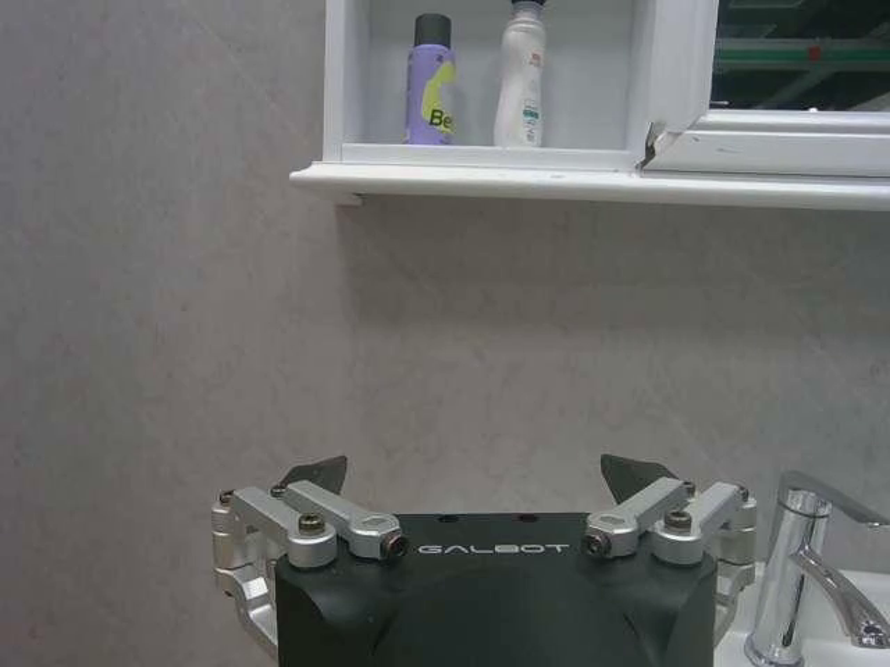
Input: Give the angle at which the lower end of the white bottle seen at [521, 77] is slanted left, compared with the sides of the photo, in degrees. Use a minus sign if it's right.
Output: 1
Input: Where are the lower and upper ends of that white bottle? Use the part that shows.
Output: [519, 146] and [523, 0]
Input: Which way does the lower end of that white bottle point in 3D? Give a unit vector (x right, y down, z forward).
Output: [0.00, 0.99, 0.17]
